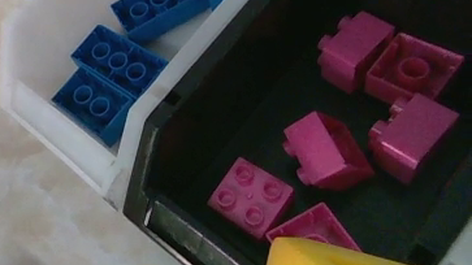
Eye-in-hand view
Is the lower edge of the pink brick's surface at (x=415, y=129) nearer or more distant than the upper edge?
nearer

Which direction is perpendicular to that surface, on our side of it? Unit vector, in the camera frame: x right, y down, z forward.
(-0.14, -0.41, -0.90)

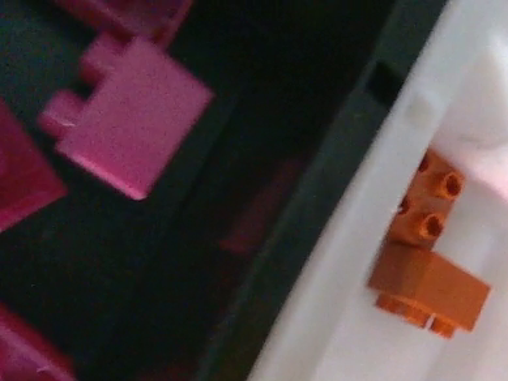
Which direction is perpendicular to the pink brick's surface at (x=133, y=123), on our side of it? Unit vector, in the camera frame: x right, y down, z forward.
(0.29, 0.00, -0.96)

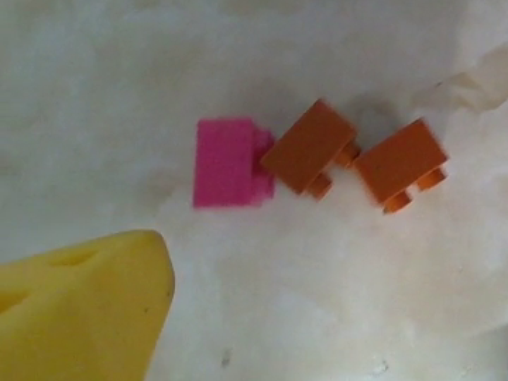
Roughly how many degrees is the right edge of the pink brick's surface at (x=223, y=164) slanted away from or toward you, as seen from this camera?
toward by 11°

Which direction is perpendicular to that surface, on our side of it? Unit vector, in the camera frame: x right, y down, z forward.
(-0.14, -0.06, -0.99)

